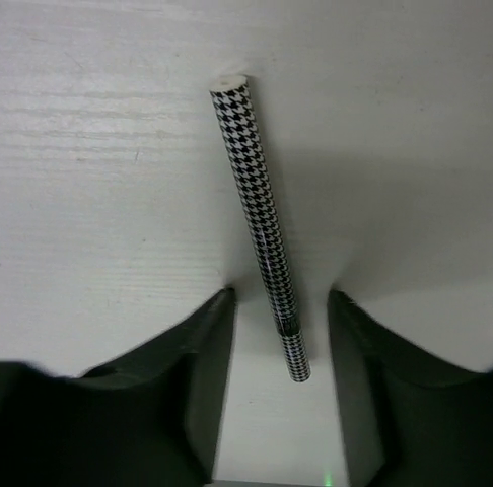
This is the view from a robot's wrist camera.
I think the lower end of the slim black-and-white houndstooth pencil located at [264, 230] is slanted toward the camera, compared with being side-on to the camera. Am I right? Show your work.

Ends: lower [302, 381]; upper [225, 76]
Axis, upper to lower (right, down, forward): [0.22, 0.73, 0.65]
Result: no

